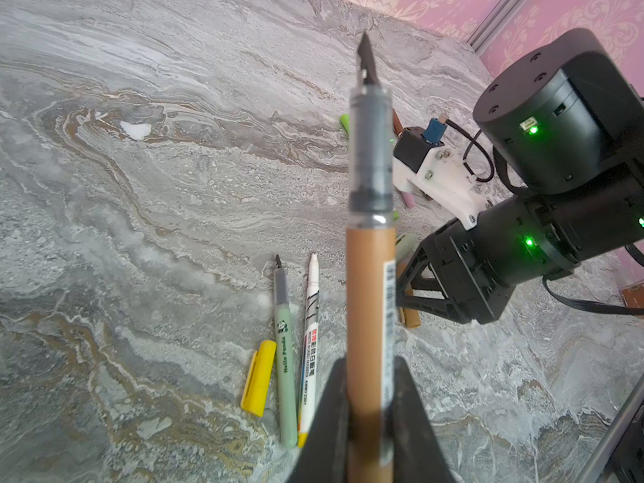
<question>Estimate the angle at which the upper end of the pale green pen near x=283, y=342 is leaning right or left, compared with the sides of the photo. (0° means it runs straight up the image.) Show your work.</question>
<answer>Ends: upper x=278, y=254; lower x=290, y=447
Result: Left by 3°</answer>
